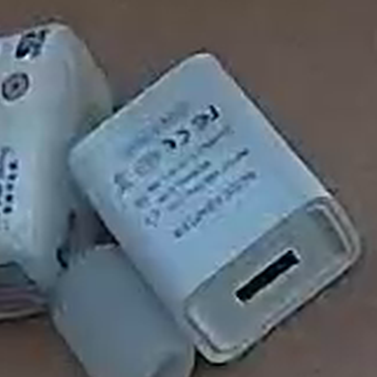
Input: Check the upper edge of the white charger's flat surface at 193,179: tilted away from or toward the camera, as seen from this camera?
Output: Away from the camera
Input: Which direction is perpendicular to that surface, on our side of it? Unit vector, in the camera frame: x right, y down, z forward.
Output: (-0.40, -0.53, -0.75)
